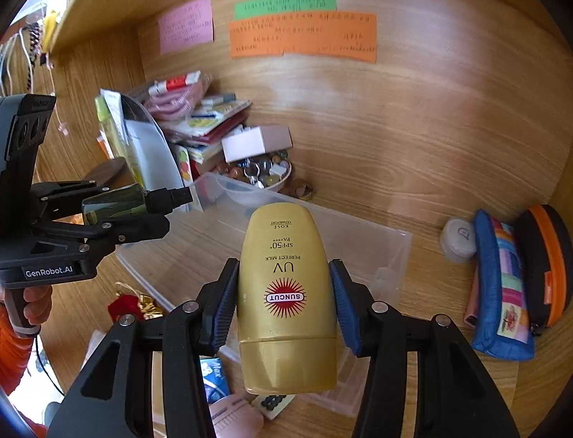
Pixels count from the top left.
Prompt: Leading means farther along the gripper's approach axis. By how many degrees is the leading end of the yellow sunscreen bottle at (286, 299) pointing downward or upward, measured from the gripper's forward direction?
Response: Up by 34°

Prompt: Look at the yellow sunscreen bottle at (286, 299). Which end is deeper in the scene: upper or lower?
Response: Upper

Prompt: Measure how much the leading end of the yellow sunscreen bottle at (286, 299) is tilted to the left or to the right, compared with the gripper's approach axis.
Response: Left by 2°

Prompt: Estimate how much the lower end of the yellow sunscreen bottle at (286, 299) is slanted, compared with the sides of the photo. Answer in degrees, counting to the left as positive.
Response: -3

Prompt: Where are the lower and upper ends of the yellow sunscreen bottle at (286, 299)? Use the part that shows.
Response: (291, 394) and (282, 202)

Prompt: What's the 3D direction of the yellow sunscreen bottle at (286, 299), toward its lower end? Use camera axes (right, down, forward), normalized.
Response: [0.05, 0.78, -0.63]

